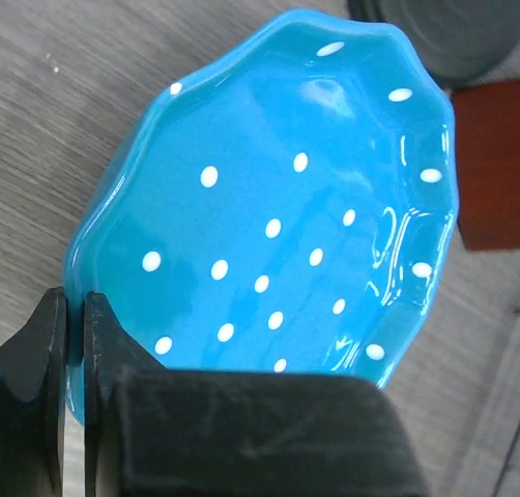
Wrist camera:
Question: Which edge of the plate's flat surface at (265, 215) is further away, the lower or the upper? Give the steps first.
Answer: Normal (right, down, forward): [0.68, 0.30, -0.67]
Result: the lower edge

